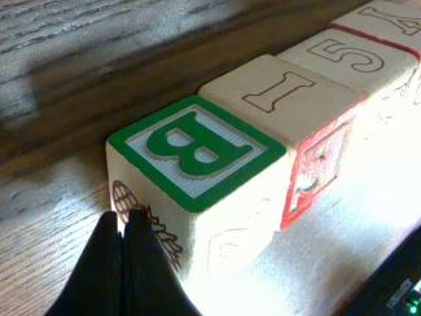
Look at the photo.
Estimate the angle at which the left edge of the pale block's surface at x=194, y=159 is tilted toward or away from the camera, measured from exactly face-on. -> 4 degrees toward the camera
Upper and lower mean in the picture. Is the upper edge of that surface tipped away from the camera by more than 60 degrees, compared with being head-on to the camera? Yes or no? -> no
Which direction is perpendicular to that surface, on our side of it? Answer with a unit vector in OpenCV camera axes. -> x=0.07, y=-0.70, z=-0.71
